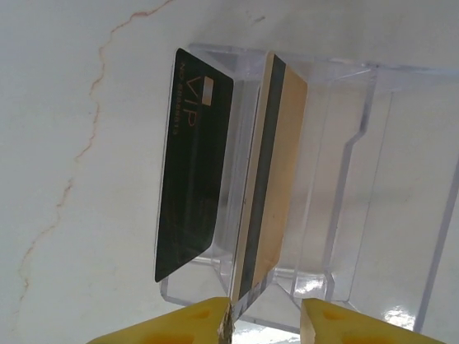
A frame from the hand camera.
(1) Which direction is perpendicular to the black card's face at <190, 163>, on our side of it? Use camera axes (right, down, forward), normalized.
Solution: (0.92, 0.17, -0.35)
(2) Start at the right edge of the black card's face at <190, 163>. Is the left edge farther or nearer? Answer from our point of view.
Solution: nearer
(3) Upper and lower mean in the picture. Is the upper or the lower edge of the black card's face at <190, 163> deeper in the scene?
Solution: lower
